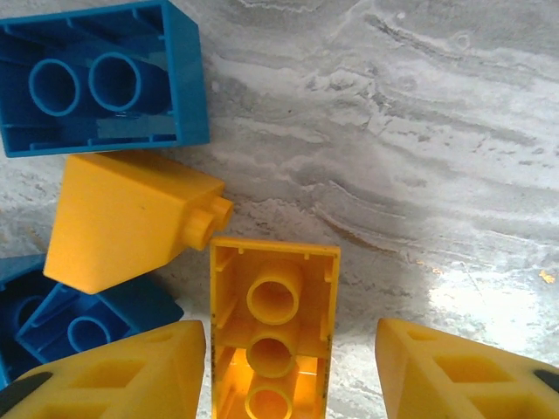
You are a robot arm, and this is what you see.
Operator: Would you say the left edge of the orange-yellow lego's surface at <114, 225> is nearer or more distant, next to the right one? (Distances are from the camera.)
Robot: More distant
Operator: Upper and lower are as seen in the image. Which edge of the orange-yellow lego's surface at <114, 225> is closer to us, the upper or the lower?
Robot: The upper edge
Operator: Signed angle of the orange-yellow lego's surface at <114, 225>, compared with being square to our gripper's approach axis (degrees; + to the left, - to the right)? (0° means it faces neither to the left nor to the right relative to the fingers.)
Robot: 6
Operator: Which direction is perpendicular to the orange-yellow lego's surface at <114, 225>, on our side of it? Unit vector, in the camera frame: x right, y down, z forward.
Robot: (-0.13, 0.21, -0.97)
